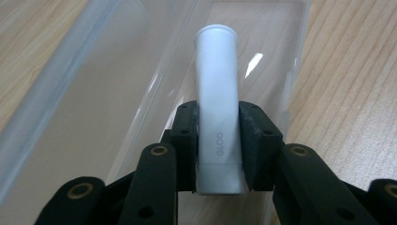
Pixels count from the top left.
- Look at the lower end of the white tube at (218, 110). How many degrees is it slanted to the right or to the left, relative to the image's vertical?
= To the right by 1°.
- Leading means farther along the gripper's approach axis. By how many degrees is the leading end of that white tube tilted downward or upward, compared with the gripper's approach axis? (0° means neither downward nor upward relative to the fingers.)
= Upward by 55°.
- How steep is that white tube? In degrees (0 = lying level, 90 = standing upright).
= 6°.
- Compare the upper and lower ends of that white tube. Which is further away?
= The upper end.
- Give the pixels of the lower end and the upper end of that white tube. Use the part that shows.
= (220, 194) and (216, 24)
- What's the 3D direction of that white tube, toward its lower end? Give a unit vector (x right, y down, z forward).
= x=-0.01, y=0.96, z=-0.30
